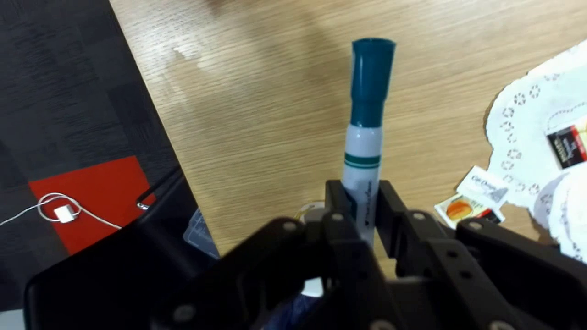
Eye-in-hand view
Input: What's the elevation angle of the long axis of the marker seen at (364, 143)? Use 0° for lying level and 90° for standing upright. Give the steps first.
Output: Ends: lower (359, 244); upper (371, 38)
Axis, upper to lower (right, down, forward): (0.03, 0.92, 0.38)
Up: (-0.19, 0.37, -0.91)
Result: 1°
